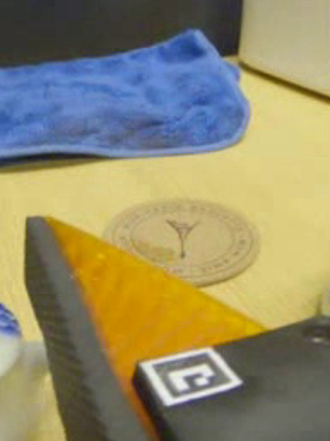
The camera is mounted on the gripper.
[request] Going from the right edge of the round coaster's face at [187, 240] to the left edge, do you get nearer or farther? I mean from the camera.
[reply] nearer
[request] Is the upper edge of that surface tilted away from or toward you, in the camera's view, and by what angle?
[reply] 51° away from me
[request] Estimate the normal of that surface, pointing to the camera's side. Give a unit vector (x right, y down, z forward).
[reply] x=0.10, y=-0.79, z=-0.60
